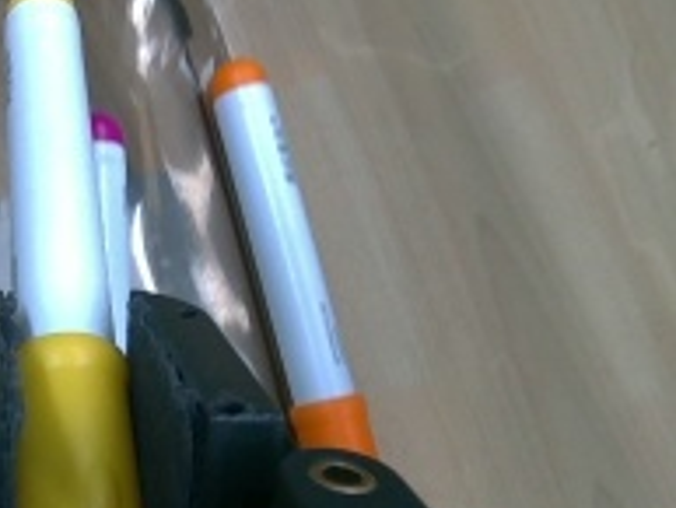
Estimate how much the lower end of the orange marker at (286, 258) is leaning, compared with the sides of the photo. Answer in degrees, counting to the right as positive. 15
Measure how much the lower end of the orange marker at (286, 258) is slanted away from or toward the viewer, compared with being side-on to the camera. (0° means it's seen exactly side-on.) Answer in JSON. {"direction": "toward", "degrees": 10}
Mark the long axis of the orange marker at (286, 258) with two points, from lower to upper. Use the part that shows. (340, 460) and (232, 61)
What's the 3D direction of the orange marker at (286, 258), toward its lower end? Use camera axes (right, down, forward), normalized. x=0.26, y=0.95, z=-0.16
